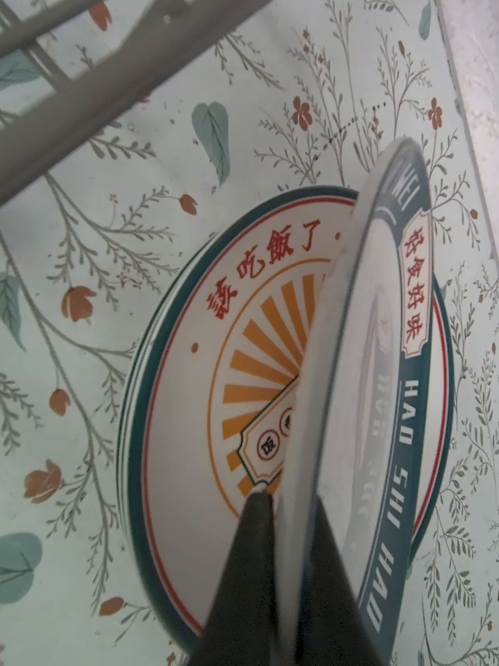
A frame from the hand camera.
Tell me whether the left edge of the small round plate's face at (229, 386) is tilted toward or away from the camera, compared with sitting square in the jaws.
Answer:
toward
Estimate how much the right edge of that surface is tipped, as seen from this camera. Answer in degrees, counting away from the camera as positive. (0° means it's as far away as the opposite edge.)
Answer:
35
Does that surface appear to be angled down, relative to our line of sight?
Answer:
yes
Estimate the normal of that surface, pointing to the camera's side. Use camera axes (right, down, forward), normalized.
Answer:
(0.60, 0.10, -0.80)
